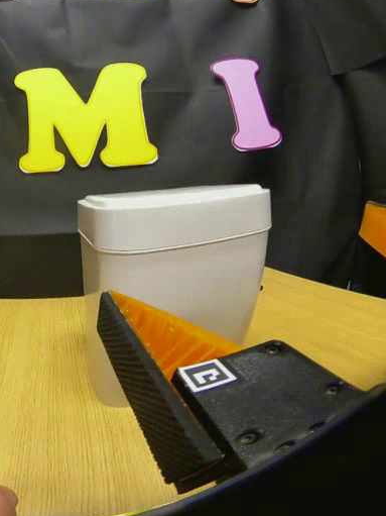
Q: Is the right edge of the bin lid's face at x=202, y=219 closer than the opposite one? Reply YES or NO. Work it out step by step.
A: Normal (right, down, forward): (0.46, 0.28, -0.84)
Result: NO
